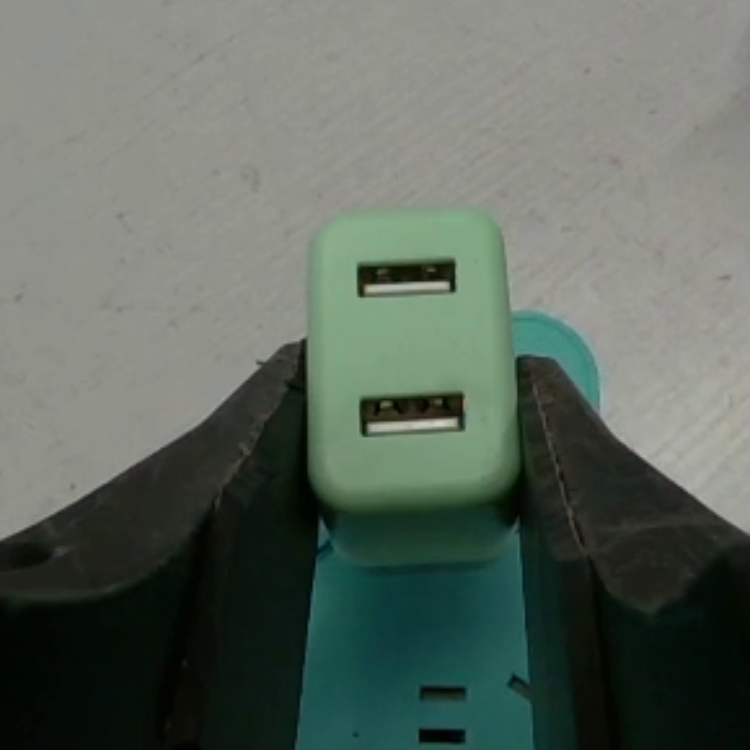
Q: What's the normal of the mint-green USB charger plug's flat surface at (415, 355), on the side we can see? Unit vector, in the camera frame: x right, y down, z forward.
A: x=-0.07, y=-0.35, z=-0.93
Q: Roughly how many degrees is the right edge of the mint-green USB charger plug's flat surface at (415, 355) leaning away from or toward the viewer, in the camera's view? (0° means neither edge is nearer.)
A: 2° toward
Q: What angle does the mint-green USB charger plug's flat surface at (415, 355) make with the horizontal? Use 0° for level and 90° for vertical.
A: 5°
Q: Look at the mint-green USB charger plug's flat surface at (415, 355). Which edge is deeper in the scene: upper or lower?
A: upper
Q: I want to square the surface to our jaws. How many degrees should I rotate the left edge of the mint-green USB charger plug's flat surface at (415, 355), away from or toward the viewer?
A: turn it 1° away from the viewer
